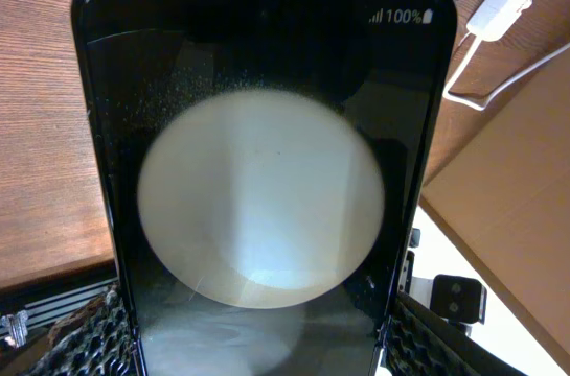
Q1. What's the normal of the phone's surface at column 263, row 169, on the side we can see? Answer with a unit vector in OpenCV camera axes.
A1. [0.05, 0.39, -0.92]

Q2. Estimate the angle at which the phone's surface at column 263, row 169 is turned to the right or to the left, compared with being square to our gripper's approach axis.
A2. 0 degrees

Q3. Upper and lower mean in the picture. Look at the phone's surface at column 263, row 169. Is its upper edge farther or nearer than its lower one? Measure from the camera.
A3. Nearer

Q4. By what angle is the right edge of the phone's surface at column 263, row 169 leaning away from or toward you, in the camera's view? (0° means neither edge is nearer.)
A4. 0 degrees

